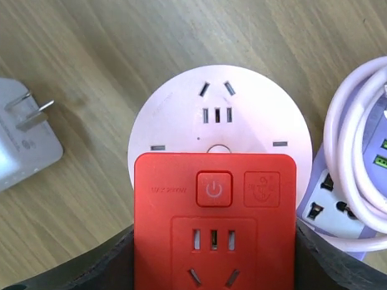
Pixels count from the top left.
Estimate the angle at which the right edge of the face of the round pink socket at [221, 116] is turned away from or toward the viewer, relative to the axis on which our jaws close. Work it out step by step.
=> Normal (right, down, forward): (-0.15, -0.07, -0.99)
Line between the fingertips: (0.99, -0.02, -0.11)
Result: Toward the viewer by 2 deg
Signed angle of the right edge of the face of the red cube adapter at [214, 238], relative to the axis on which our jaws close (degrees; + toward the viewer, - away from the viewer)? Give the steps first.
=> Normal (right, down, forward): (-0.12, -0.06, -0.99)
Line between the fingertips: (0.99, -0.02, -0.11)
Result: 0
